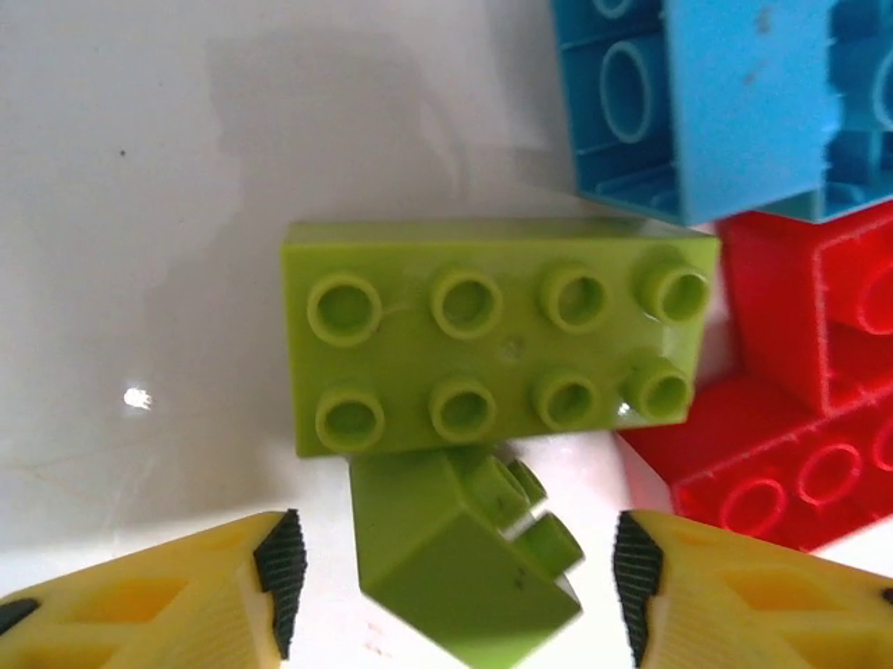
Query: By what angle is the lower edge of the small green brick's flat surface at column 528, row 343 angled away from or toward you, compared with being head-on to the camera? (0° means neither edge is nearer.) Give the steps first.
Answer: Normal (right, down, forward): (0.20, 0.33, -0.92)
Result: away by 21 degrees
